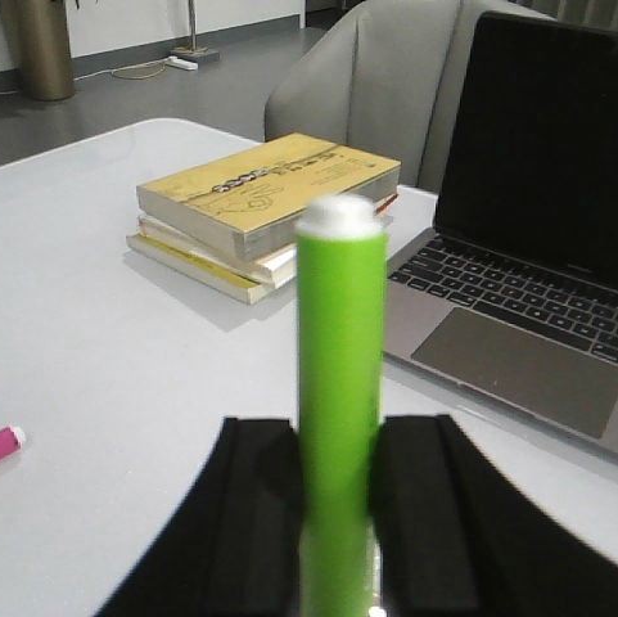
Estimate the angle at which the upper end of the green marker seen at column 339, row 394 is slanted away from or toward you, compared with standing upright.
Away by 14 degrees.
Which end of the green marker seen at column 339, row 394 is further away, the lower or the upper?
Lower.
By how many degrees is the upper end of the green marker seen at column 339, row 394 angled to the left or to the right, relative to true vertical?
Left by 2 degrees.
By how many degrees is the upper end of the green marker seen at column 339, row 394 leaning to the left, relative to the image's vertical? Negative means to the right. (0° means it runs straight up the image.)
-1
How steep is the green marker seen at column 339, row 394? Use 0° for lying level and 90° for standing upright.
76 degrees.
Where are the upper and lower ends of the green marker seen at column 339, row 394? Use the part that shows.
column 341, row 195 and column 336, row 616
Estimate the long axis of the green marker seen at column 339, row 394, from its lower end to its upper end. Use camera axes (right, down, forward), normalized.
(-0.01, -0.94, -0.35)
